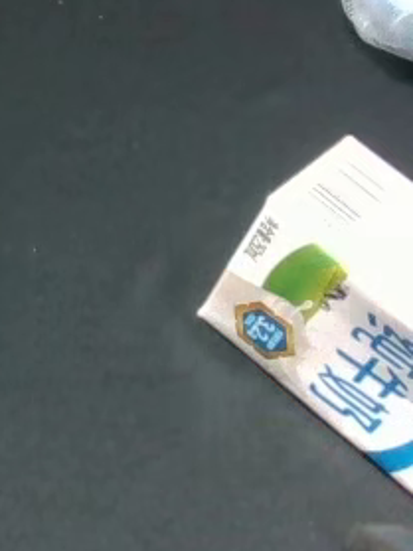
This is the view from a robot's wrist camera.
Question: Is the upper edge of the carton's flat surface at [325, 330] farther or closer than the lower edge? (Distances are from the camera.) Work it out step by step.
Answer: Normal (right, down, forward): x=-0.57, y=0.53, z=-0.63
Result: Closer

